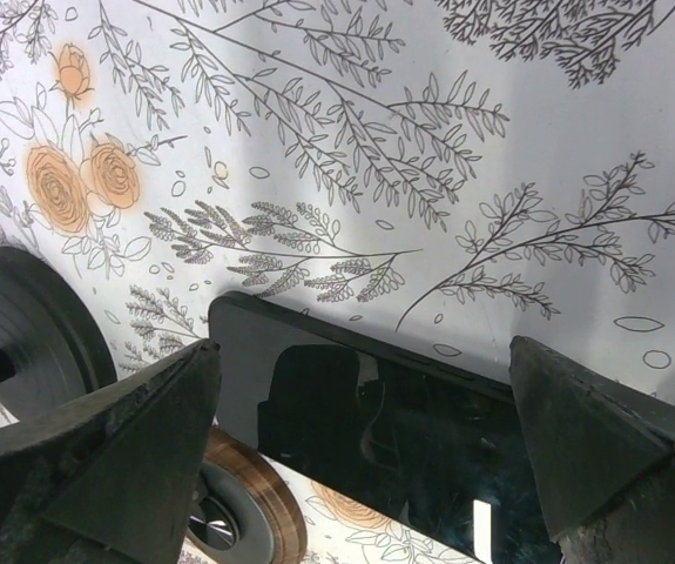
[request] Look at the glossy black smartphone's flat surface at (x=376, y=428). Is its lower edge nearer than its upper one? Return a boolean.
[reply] false
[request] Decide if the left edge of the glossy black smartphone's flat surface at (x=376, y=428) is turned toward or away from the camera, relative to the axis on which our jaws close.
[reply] away
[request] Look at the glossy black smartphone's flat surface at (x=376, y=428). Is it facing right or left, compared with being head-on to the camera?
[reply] left
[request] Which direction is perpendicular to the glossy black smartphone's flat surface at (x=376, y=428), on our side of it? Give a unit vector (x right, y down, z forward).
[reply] (-0.48, 0.36, -0.80)
